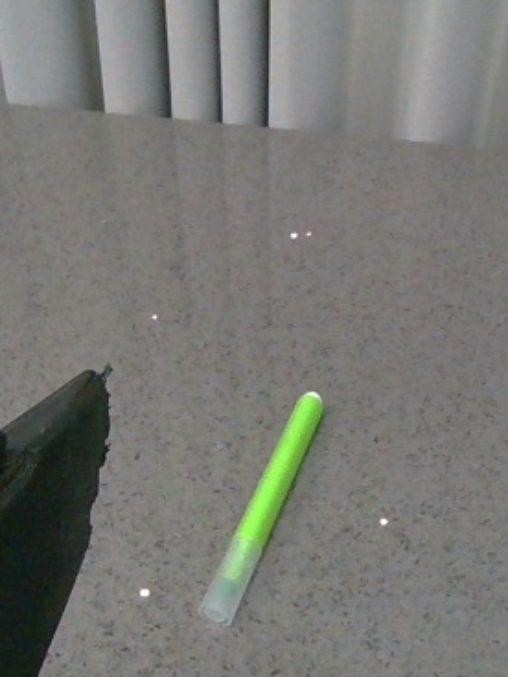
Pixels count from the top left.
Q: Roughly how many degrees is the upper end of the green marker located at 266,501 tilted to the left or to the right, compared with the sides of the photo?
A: Right by 24 degrees
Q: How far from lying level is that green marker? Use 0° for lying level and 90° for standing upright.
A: 7 degrees
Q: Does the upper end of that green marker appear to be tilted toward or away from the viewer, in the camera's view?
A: Away
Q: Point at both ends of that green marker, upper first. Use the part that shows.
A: 316,392 and 212,620
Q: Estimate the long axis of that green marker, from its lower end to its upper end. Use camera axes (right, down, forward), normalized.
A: (0.39, -0.68, 0.62)
